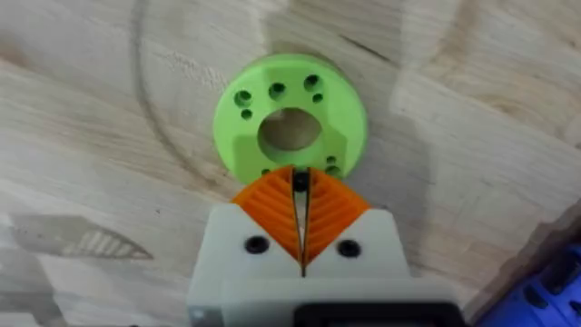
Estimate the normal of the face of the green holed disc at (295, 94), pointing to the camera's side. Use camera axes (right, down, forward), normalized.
x=-0.02, y=0.51, z=-0.86
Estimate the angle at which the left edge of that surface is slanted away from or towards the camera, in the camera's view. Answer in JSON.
{"direction": "none", "degrees": 0}
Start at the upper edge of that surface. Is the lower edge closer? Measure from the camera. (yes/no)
No
